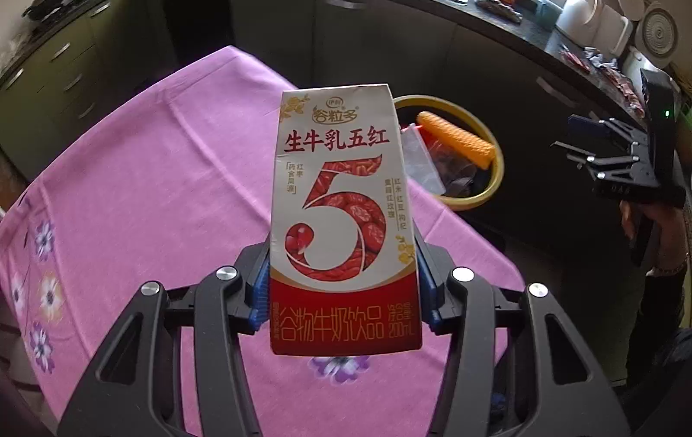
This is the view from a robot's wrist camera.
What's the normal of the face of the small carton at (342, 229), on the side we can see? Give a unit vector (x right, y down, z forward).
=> (-0.06, -0.26, -0.96)
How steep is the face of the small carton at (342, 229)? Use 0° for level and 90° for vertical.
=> 13 deg.
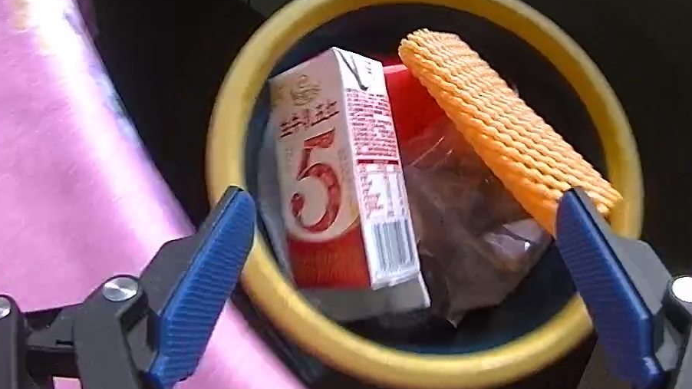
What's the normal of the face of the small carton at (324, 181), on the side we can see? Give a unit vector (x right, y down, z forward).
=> (-0.56, -0.07, -0.82)
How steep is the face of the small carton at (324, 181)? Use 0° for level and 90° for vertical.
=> 42 deg.
